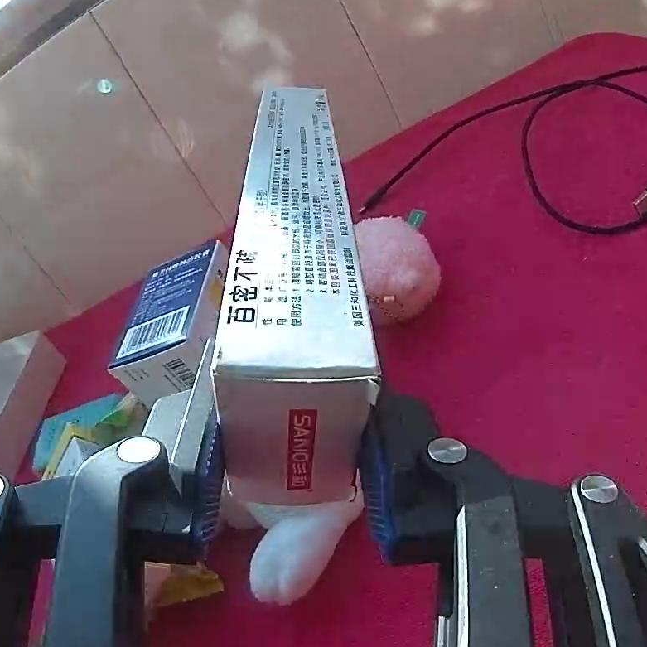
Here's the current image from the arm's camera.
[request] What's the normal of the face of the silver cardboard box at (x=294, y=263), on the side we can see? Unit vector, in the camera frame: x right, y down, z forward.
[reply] x=0.06, y=-0.73, z=-0.68
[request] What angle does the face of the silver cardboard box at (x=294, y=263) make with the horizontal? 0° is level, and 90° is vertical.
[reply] 30°
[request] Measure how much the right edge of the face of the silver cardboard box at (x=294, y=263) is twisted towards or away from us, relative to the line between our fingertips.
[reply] 1° away
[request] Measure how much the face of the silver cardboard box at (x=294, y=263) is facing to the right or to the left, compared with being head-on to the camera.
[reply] 3° right
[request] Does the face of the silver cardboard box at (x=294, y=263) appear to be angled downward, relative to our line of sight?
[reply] no
